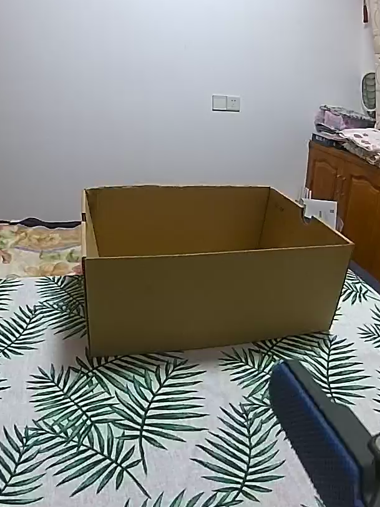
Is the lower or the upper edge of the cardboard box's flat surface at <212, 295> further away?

lower

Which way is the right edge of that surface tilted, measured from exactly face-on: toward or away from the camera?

away

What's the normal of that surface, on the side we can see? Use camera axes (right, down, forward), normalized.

(0.26, 0.47, -0.85)

